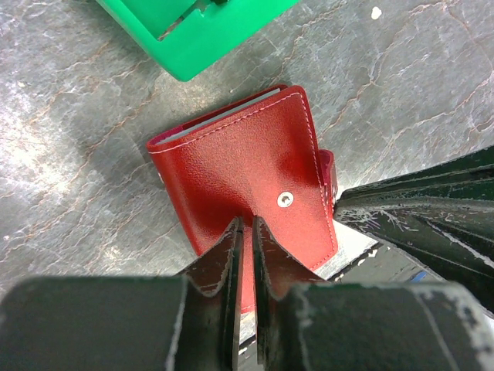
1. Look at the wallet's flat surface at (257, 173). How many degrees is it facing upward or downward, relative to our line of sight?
18° down
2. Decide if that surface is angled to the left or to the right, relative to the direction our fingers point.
Right
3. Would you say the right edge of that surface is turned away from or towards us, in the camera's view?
Away
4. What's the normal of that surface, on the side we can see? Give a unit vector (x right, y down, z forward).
(0.38, 0.32, -0.87)
